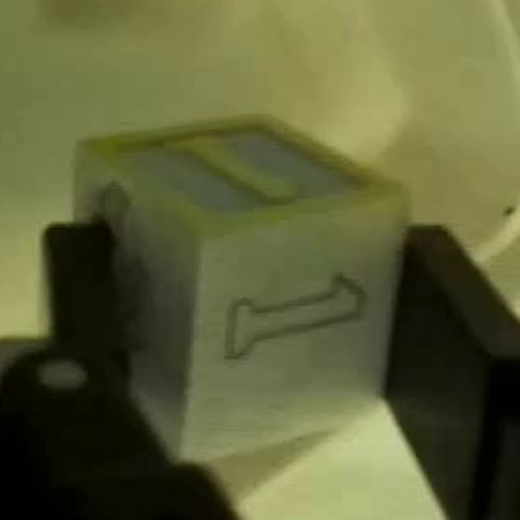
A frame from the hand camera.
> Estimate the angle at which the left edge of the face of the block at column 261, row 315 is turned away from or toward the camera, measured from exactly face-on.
32 degrees toward
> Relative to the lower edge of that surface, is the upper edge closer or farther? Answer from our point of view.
closer
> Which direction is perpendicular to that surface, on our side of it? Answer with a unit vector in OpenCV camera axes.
(0.49, 0.35, -0.80)
